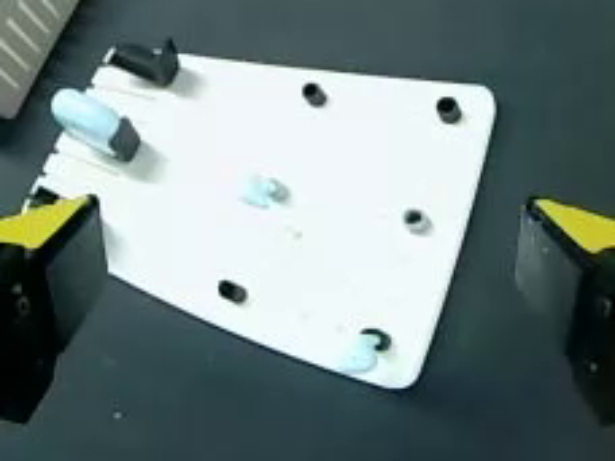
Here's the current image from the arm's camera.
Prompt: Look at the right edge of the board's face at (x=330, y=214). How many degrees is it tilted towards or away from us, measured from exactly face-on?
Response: towards by 23 deg

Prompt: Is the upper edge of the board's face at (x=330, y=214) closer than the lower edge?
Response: no

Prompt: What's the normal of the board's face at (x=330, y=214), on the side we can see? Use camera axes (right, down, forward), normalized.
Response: [-0.40, -0.31, -0.86]

